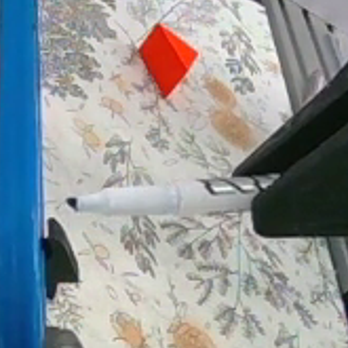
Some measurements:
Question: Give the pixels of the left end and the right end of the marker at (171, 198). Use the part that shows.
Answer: (68, 205) and (278, 191)

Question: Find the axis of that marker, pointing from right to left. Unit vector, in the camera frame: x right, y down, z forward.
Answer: x=-0.96, y=0.06, z=-0.28

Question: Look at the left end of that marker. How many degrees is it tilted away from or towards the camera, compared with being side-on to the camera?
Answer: 16 deg towards the camera

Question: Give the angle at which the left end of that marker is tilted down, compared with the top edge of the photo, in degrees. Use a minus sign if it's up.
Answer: 4

